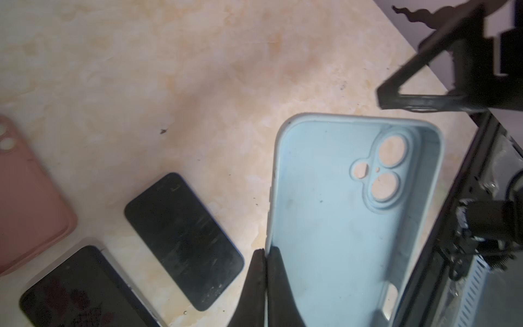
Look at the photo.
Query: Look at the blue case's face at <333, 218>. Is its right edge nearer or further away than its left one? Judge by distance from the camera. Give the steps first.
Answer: Normal (right, down, forward): [0.22, 0.22, -0.95]
Result: Further away.
